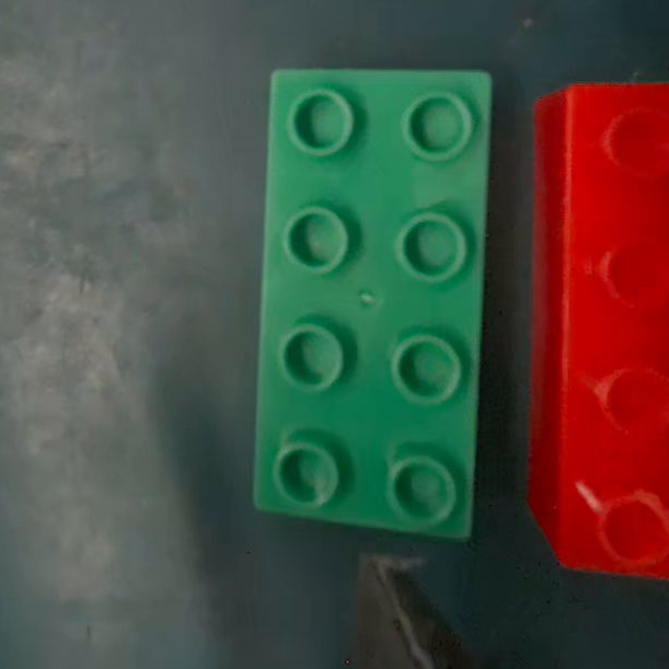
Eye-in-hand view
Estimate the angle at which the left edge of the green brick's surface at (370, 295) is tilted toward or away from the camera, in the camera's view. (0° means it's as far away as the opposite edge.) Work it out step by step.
Normal (right, down, forward): [0.01, 0.18, -0.98]
Result: 3 degrees toward the camera

